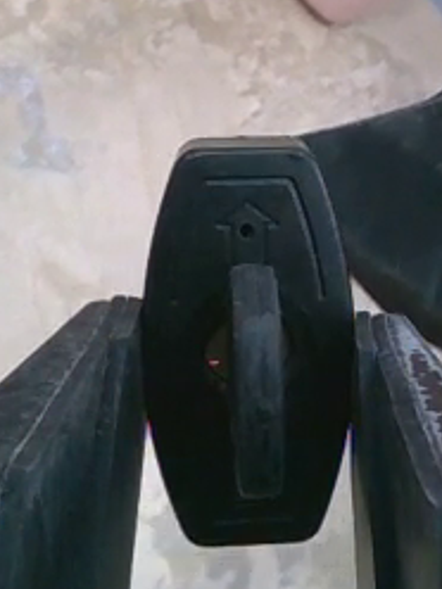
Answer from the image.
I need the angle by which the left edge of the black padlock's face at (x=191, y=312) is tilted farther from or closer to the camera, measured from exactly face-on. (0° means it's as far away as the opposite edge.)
Farther by 4 degrees.
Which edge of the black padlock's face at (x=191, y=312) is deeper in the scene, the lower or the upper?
Lower.
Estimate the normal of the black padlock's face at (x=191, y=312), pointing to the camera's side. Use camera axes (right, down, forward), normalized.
(-0.04, 0.14, -0.99)
